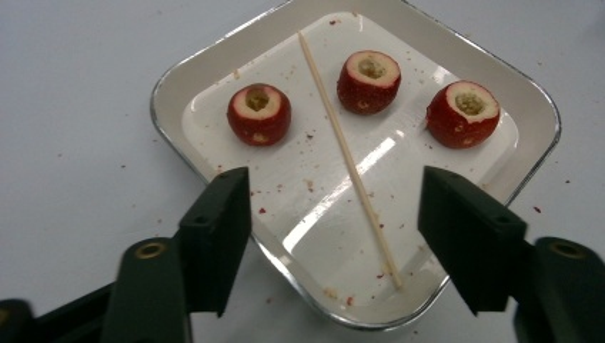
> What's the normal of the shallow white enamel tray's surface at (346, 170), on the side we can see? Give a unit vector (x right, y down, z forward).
(0.02, -0.46, -0.89)
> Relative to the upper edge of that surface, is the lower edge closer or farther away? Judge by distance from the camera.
Closer.
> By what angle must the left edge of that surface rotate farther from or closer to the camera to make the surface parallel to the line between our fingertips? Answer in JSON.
{"turn": "farther", "degrees": 1}
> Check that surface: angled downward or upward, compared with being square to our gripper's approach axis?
Up.
